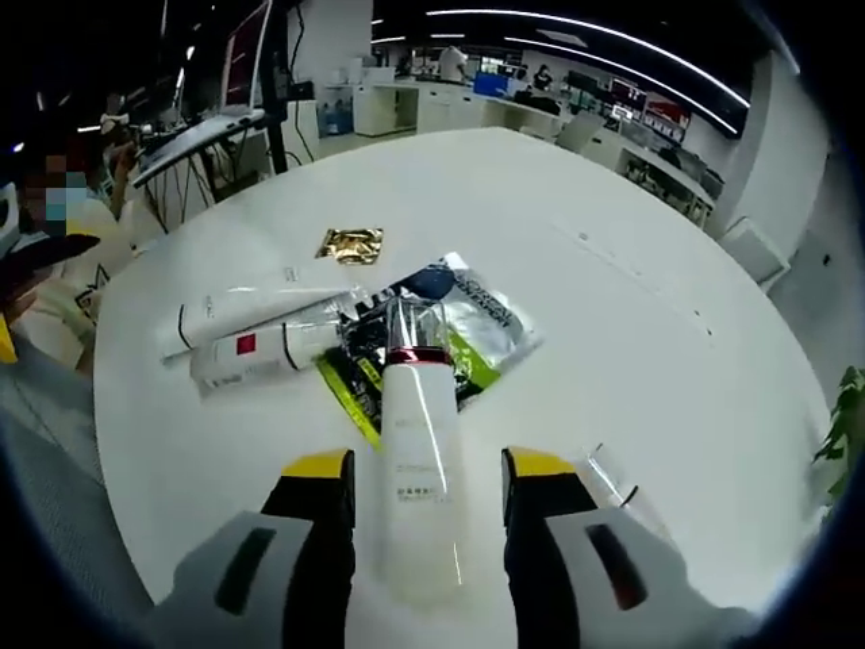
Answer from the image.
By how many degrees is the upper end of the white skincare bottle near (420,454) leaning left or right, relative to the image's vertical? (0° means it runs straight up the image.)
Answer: Left by 1 deg
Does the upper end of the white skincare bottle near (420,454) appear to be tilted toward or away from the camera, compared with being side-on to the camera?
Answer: Away
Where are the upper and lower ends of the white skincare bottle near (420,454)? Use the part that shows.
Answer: (418,298) and (424,606)
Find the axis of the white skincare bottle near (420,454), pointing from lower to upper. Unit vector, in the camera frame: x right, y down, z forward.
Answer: (-0.04, -0.77, 0.64)
